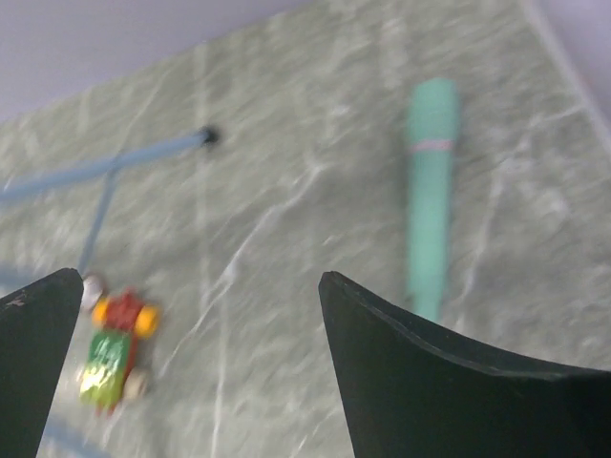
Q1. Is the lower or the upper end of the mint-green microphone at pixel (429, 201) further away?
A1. the upper end

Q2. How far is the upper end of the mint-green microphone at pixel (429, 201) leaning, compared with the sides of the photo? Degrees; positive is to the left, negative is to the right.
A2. -1

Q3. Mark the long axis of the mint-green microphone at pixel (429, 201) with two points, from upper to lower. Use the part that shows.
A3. (432, 79) and (426, 320)

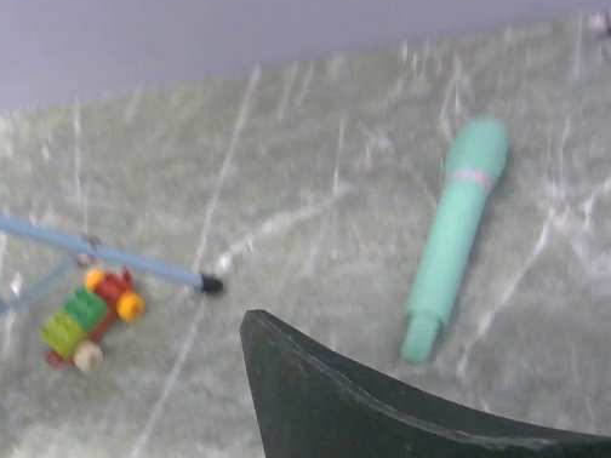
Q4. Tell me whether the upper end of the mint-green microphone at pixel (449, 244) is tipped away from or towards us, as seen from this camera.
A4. away from us

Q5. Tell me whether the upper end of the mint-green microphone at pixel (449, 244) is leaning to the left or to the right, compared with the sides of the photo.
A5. to the right

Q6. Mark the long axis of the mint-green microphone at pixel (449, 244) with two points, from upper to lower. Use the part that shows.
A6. (487, 118) and (414, 361)

